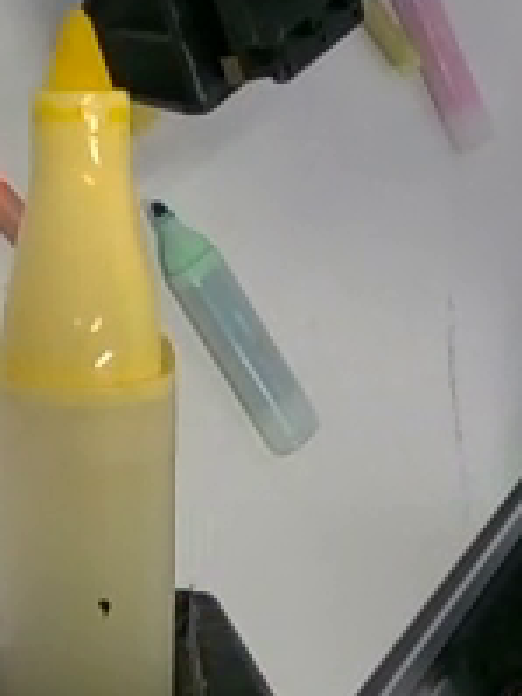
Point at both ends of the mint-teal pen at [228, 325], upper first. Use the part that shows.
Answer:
[153, 203] and [302, 445]
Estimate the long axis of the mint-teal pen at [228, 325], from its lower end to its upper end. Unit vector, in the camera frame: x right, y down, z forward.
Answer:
x=-0.51, y=-0.83, z=-0.23
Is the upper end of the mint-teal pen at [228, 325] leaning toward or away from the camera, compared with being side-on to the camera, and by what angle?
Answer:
12° toward the camera
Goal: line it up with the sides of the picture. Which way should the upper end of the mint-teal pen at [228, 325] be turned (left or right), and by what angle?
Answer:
turn it 32° right
